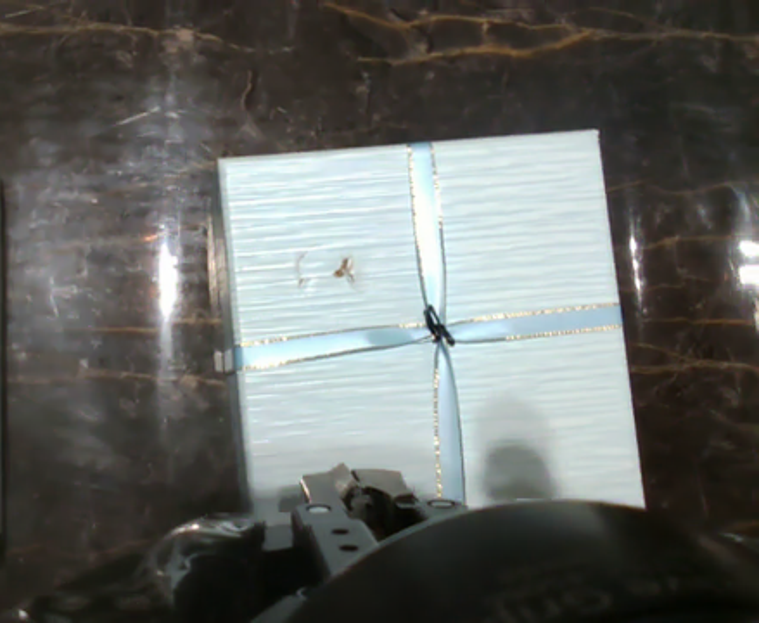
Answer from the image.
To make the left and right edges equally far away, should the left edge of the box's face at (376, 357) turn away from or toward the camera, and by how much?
turn it away from the camera by 15 degrees
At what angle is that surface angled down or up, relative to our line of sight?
0 degrees
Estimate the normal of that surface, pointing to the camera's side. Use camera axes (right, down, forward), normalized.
[0.25, -0.06, -0.96]
